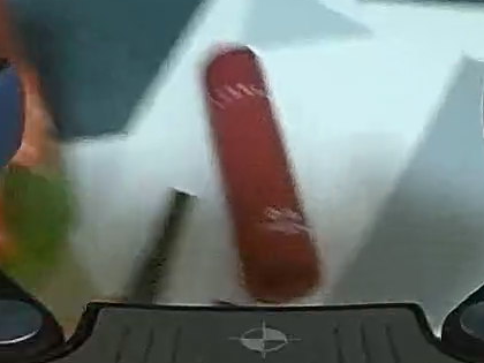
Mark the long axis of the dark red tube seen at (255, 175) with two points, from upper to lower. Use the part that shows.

(222, 46) and (289, 302)

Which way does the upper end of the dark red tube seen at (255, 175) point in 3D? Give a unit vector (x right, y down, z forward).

(-0.18, -0.75, 0.63)

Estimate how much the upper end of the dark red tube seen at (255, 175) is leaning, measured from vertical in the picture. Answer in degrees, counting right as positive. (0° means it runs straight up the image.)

-15

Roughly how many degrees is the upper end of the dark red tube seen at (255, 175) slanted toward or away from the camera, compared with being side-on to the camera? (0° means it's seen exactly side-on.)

away from the camera by 41 degrees

